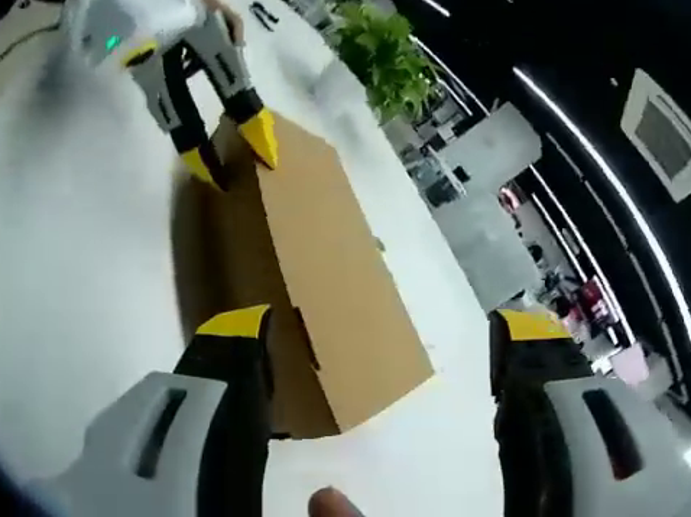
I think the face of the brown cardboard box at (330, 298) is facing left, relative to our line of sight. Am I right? No.
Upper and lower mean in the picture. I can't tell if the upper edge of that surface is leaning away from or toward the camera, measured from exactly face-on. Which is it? Away from the camera.
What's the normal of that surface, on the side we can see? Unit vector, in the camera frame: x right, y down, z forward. [0.74, -0.48, -0.47]
